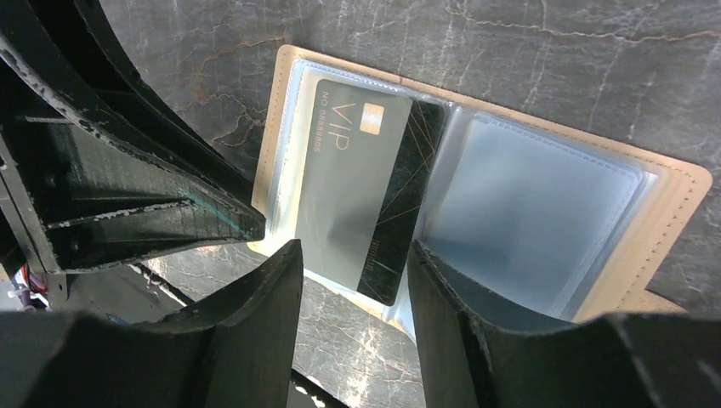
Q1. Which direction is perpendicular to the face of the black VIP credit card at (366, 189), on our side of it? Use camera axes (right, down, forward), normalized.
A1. (-0.45, 0.17, -0.88)

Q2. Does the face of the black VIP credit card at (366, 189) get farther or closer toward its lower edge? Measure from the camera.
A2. farther

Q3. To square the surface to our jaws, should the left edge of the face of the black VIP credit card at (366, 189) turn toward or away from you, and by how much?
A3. turn it toward me by 27 deg

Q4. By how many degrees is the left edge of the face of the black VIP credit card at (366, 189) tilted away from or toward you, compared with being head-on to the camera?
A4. away by 26 deg

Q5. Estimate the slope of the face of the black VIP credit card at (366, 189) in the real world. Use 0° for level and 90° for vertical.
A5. 4 deg

